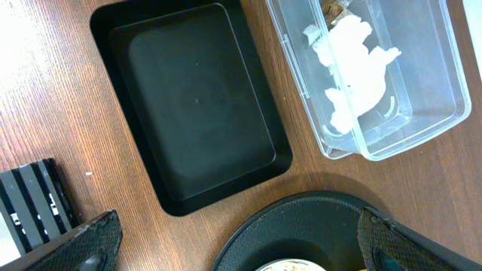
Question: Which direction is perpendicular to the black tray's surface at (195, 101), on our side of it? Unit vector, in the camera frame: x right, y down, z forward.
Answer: x=0.24, y=0.02, z=-0.97

